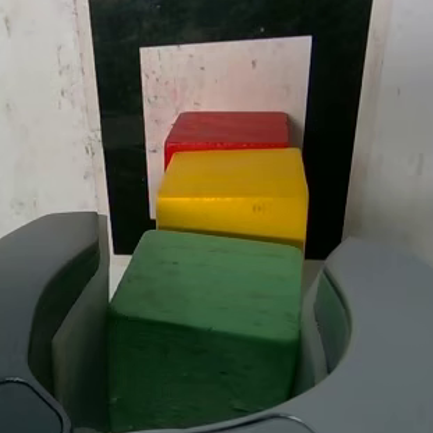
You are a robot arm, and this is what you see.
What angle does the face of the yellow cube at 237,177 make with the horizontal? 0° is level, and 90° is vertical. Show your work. Normal (right, down, forward): x=0.00, y=-0.91, z=-0.42
Up: x=-0.05, y=0.40, z=-0.92
Result: 88 degrees.
